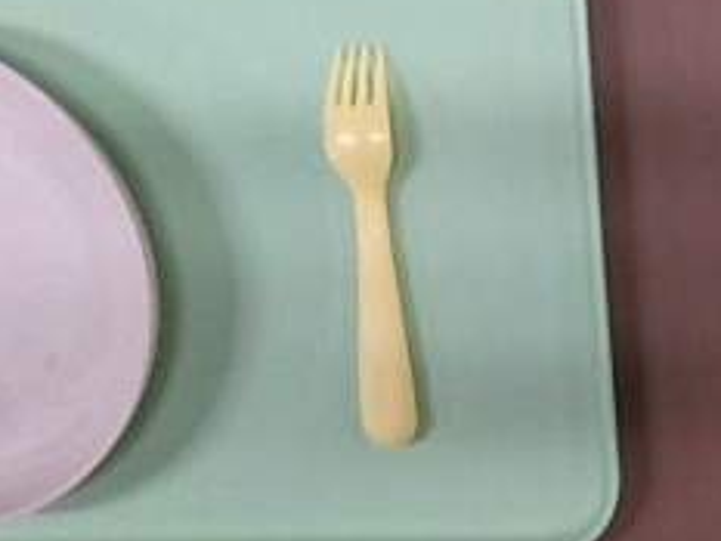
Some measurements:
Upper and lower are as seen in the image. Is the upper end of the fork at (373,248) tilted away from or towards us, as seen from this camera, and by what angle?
Towards by 8 degrees.
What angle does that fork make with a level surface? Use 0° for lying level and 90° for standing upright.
1 degree.
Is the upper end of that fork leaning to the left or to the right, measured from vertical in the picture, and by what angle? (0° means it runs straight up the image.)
Left by 6 degrees.
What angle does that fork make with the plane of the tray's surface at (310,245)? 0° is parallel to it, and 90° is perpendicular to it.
1 degree.
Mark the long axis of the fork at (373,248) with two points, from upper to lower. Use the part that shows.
(351,44) and (395,447)
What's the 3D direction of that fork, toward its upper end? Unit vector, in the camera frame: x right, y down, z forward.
(-0.09, -0.98, -0.15)
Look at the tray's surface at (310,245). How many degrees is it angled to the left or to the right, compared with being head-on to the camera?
Left by 29 degrees.
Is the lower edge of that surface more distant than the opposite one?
Yes.
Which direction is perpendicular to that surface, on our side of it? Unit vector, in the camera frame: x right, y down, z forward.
(-0.45, 0.16, -0.88)
